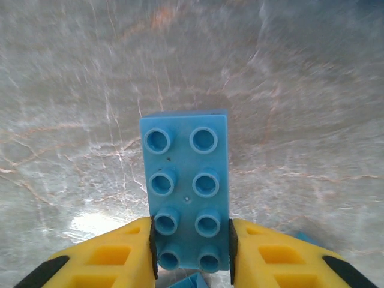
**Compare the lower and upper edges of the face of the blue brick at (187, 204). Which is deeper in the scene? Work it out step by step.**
Normal (right, down, forward): (-0.11, 0.19, -0.98)
Result: The lower edge

